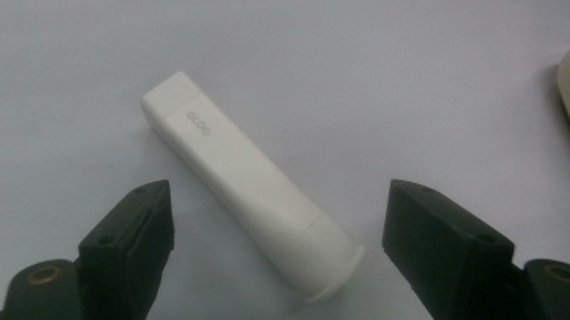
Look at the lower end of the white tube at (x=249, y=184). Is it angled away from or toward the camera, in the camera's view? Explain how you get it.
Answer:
Ends: lower (x=344, y=284); upper (x=156, y=84)
Axis, upper to lower (right, down, forward): [0.69, 0.71, -0.15]
Result: Toward.
